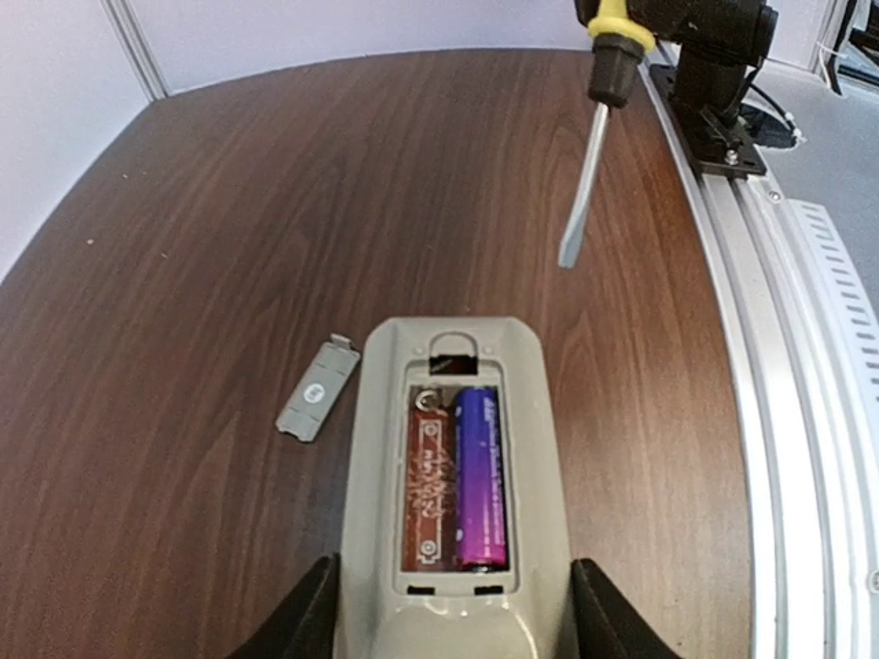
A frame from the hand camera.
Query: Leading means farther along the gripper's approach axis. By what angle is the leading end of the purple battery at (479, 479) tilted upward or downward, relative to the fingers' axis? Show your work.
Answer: Ends: upper (474, 388); lower (484, 570)
Axis, lower to upper (right, down, forward): [0.00, -0.72, 0.69]
Fingers: [0.03, -0.38, 0.92]
Result: 24 degrees up
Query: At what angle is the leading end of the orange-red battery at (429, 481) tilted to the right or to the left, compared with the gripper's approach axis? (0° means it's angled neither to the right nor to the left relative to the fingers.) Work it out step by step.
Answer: Ends: upper (431, 390); lower (428, 572)
Axis, lower to upper (right, down, forward): [0.01, -0.74, 0.67]
Fingers: [0.03, -0.38, 0.92]
Result: 1 degree left
